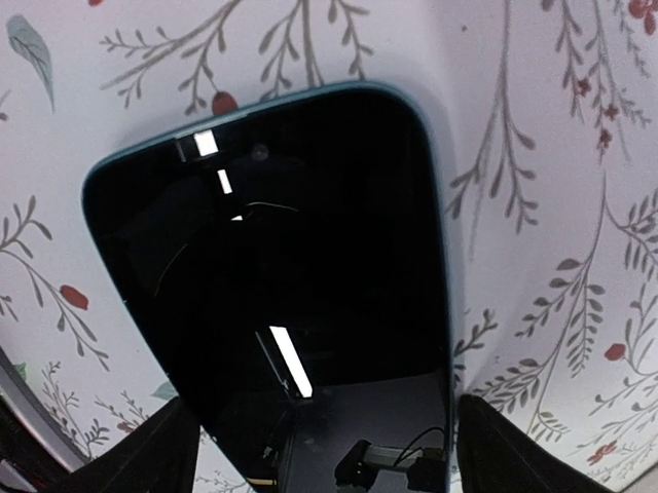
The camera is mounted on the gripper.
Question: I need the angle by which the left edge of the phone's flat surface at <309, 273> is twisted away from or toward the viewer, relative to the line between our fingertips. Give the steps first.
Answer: Normal (right, down, forward): x=-0.03, y=0.42, z=-0.91
Line between the fingertips: x=1.00, y=0.00, z=0.00
Result: away from the viewer by 2 degrees

